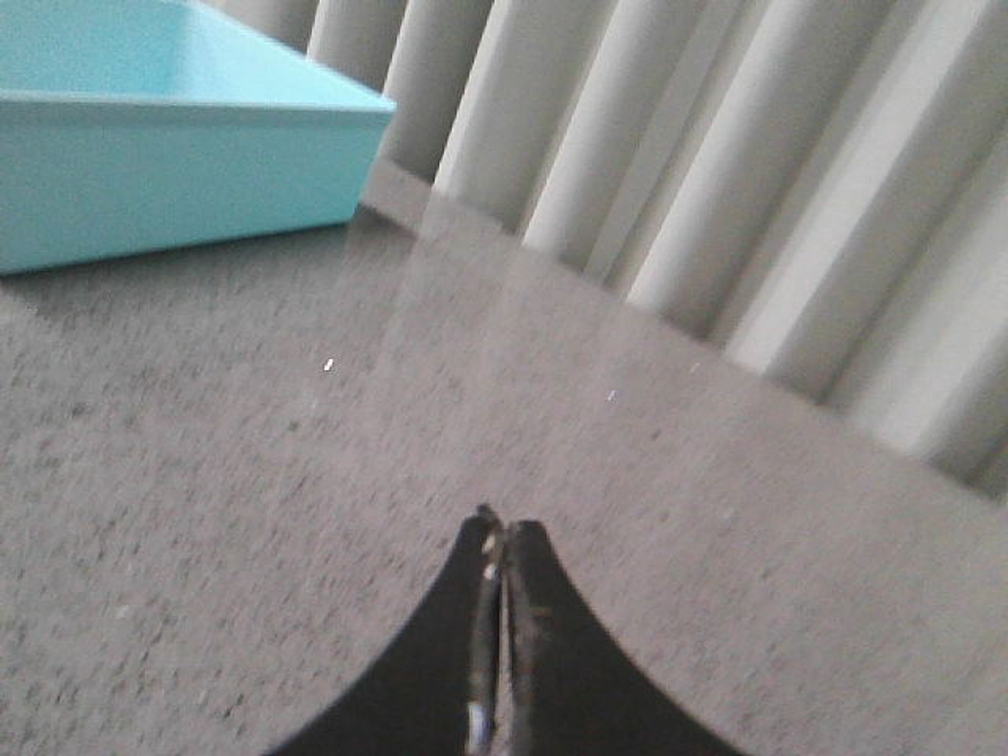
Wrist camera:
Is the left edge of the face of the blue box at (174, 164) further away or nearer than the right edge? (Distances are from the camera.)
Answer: nearer
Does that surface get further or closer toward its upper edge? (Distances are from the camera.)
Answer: closer
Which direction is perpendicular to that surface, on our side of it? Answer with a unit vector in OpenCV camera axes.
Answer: [0.78, 0.58, -0.25]
